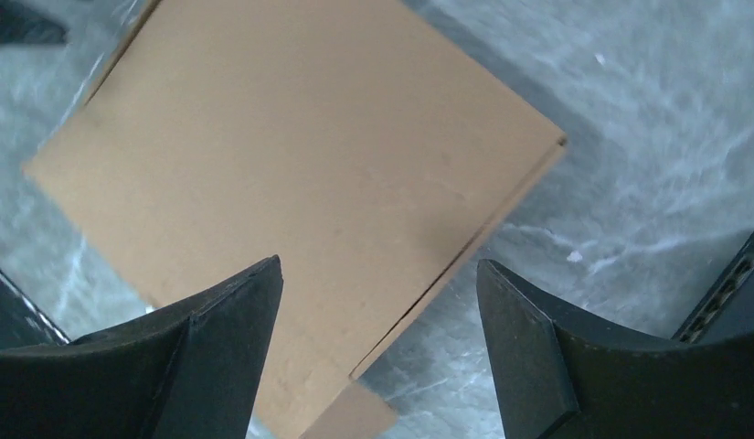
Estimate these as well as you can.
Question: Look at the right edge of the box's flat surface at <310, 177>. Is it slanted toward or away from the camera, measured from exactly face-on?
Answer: Toward.

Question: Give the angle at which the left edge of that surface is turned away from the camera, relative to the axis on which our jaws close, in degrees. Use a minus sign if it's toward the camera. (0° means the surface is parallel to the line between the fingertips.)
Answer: 10

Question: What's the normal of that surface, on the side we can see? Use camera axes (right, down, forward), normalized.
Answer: (-0.22, 0.00, -0.98)

